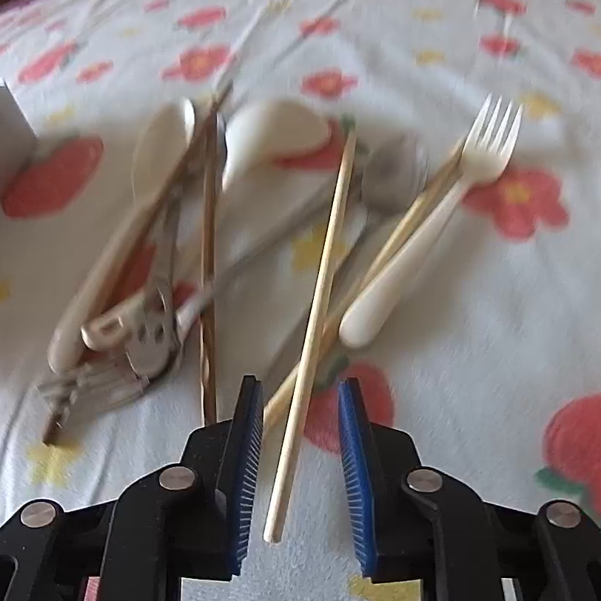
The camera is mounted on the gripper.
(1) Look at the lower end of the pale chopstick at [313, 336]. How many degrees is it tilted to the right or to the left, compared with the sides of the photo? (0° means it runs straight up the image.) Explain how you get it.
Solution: Ends: lower [270, 542]; upper [353, 128]
Result: 11 degrees left
